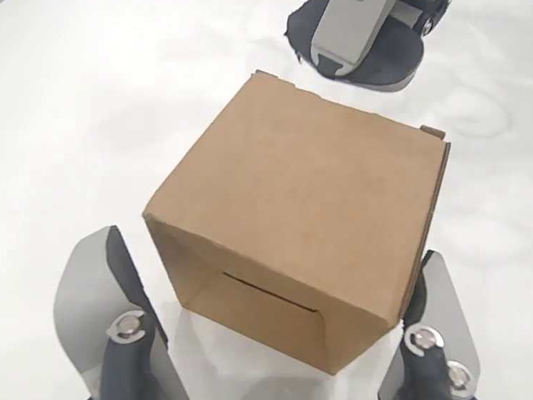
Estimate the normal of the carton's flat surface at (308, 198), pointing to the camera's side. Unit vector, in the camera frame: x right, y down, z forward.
(0.04, -0.63, -0.78)

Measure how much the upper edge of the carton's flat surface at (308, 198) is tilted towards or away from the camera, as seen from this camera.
40° away

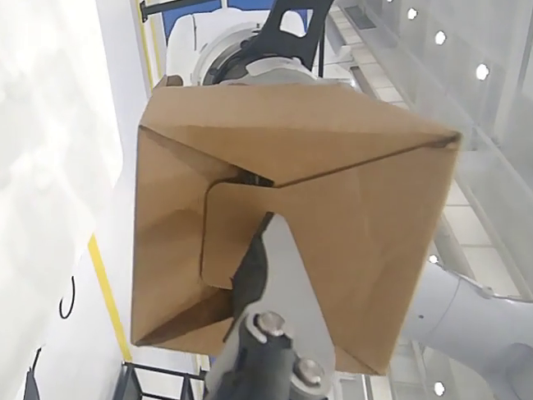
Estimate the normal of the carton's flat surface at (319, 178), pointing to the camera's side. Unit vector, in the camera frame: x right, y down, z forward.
(0.08, 0.40, -0.91)

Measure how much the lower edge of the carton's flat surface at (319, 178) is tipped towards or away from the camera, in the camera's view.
21° away

